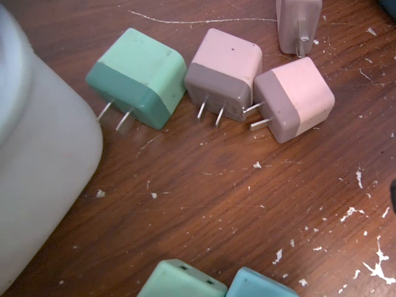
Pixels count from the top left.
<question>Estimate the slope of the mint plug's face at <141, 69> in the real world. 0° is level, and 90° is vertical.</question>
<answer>2°</answer>
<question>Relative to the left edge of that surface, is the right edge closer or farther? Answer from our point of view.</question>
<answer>closer</answer>
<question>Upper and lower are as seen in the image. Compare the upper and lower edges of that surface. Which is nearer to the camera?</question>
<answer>the lower edge</answer>
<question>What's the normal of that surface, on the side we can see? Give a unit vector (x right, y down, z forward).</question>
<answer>x=-0.27, y=-0.38, z=-0.88</answer>
